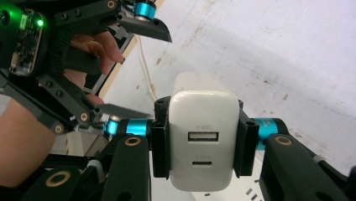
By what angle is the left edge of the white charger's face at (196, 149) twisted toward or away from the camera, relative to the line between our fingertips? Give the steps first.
Normal (right, down, forward): (-0.02, 0.28, -0.96)
Line between the fingertips: (1.00, 0.01, 0.01)
Result: Away by 2°.
